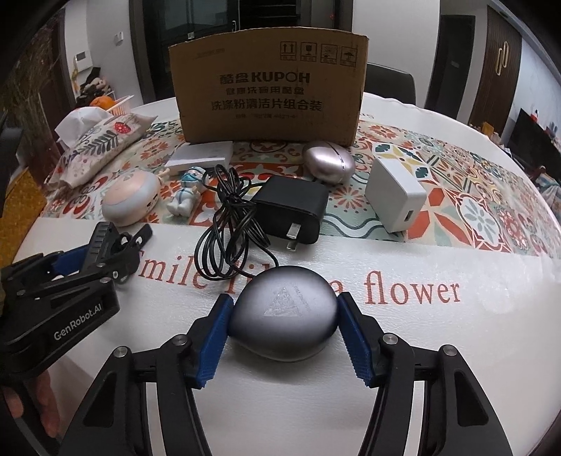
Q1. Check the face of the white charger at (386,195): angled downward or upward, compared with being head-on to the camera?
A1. Downward

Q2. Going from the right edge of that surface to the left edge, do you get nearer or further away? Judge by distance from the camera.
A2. Further away

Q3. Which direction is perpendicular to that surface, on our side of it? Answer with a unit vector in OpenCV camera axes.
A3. (-0.98, 0.15, -0.12)

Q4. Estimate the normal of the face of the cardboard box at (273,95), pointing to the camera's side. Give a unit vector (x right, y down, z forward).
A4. (-0.11, 0.77, -0.63)

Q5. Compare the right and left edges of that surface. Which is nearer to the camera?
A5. The right edge

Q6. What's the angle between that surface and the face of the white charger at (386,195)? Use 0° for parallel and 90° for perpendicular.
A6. 72°

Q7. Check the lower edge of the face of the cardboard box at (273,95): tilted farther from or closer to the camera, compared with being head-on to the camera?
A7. Farther from the camera

